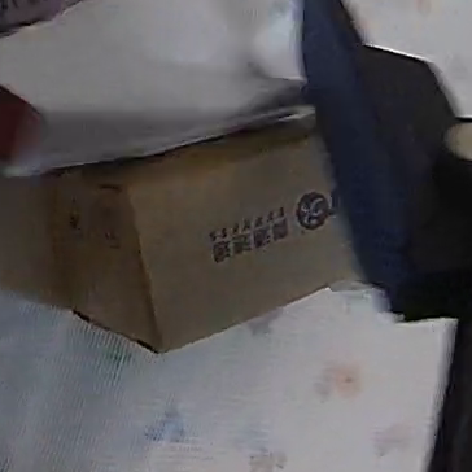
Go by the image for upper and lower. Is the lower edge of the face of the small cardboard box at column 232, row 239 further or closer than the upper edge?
further
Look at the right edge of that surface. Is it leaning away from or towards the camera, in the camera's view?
away
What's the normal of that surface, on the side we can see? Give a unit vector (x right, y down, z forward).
(0.51, 0.14, -0.85)
